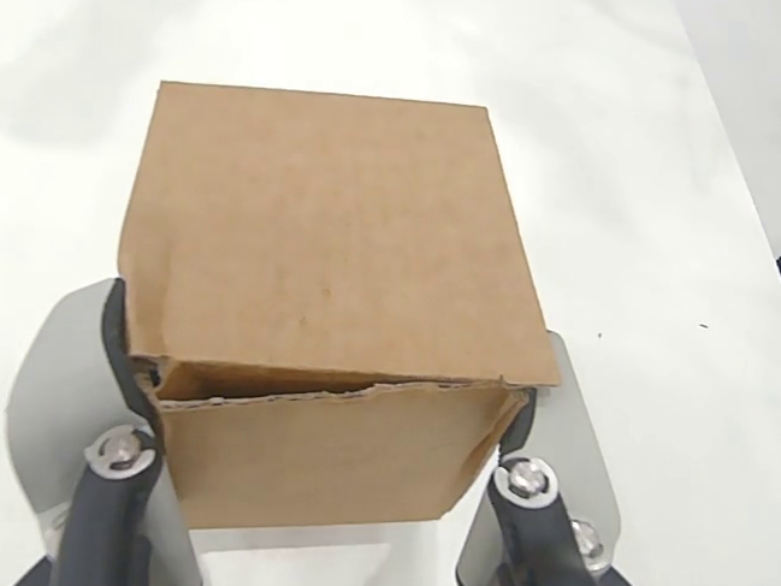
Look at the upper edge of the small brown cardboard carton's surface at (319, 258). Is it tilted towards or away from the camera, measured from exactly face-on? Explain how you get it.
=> Normal (right, down, forward): [0.18, -0.57, -0.80]
Result: Away.
